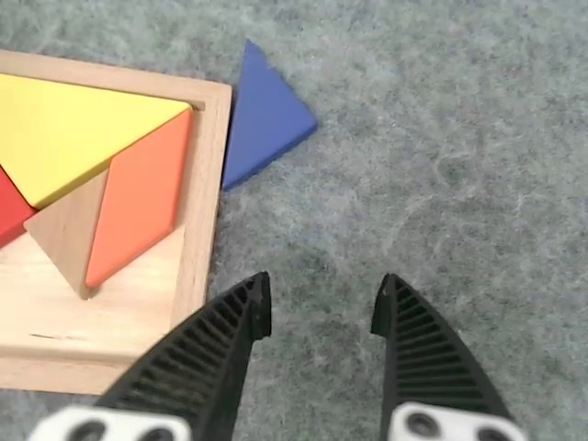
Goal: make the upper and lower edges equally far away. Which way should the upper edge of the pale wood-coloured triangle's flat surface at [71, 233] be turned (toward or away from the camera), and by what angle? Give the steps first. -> Normal (right, down, forward): [0.15, -0.21, -0.97]
Result: turn it toward the camera by 11°
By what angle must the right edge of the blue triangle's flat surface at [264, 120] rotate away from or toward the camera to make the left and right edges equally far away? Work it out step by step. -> Normal (right, down, forward): [0.10, -0.21, -0.97]
Result: turn it toward the camera by 2°
